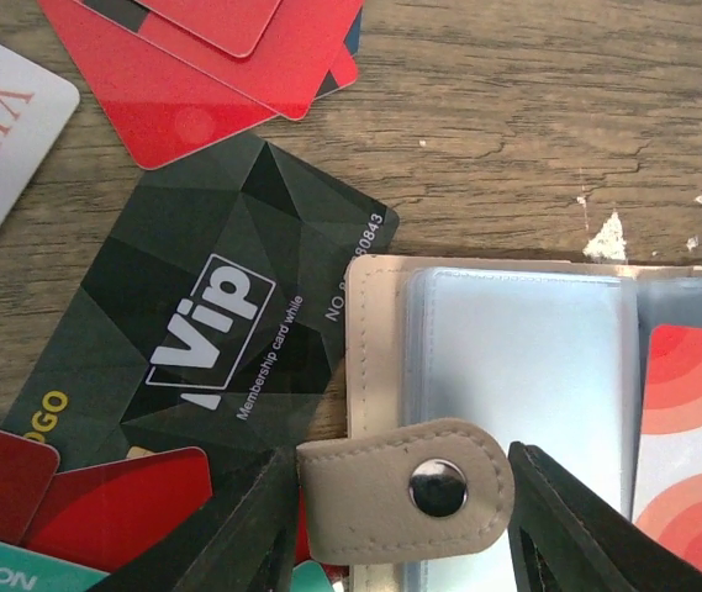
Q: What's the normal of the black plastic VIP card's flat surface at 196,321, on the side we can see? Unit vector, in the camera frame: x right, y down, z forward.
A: [0.21, -0.07, -0.98]
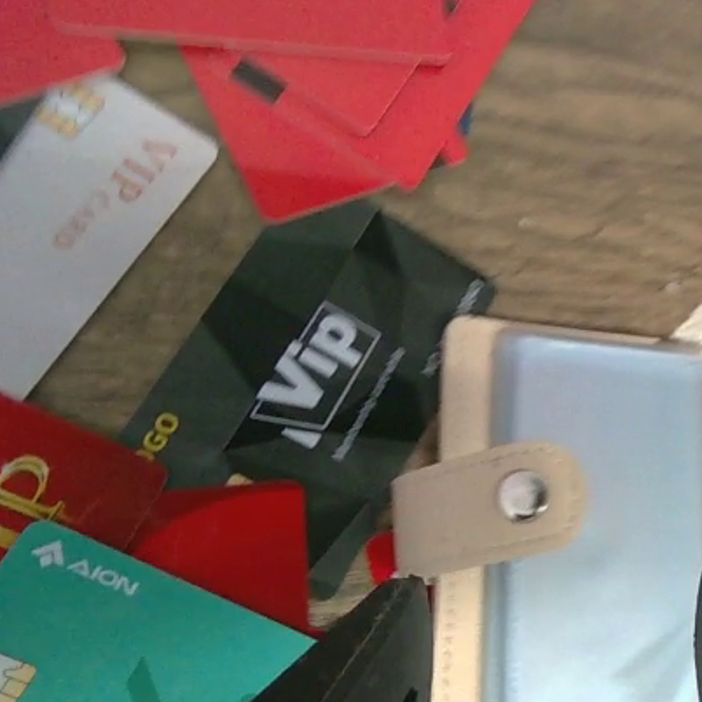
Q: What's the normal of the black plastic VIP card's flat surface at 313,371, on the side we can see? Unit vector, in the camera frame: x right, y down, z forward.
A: [0.14, -0.19, -0.97]
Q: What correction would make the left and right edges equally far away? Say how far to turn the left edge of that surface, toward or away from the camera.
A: turn it 5° away from the camera
